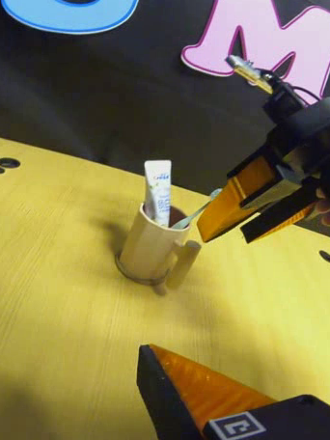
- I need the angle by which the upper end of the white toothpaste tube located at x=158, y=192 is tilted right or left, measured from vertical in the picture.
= 0 degrees
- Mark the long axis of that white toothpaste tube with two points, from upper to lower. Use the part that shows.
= x=157, y=160 and x=157, y=225
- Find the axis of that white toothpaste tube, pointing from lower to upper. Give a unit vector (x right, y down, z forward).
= x=0.02, y=-1.00, z=0.01
